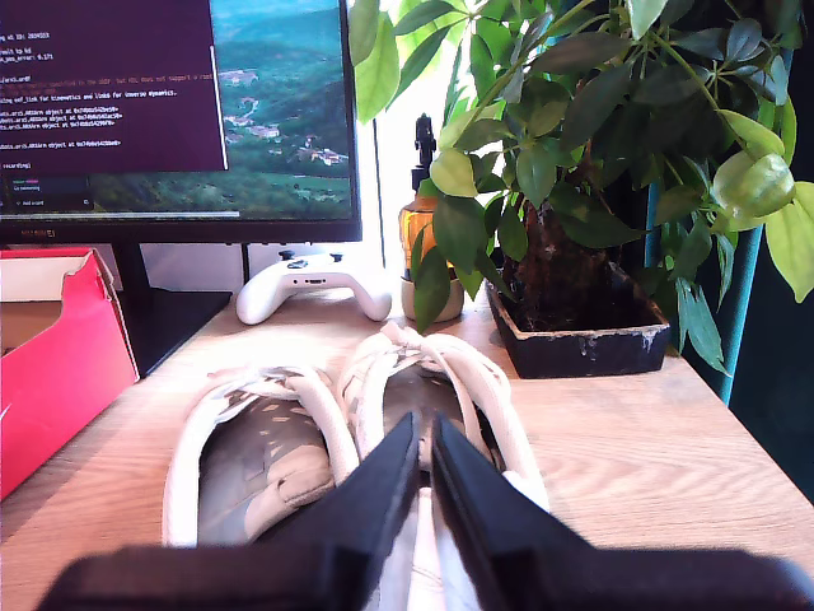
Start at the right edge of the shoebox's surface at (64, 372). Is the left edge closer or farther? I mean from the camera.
closer
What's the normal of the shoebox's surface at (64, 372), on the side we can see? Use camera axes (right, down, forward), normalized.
x=0.98, y=0.06, z=-0.19
